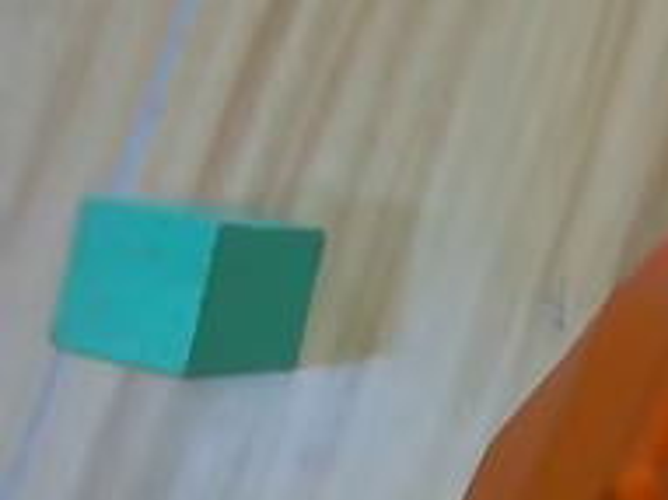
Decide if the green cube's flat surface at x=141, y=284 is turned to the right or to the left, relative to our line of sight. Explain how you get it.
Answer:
Normal (right, down, forward): (-0.59, -0.02, -0.81)
Result: Left
